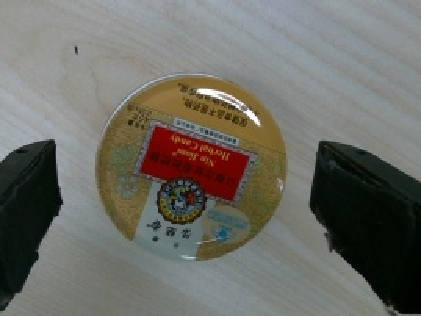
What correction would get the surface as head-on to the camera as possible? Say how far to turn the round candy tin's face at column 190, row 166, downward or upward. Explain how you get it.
Normal (right, down, forward): [0.18, 0.21, -0.96]
Result: turn it upward by 14°
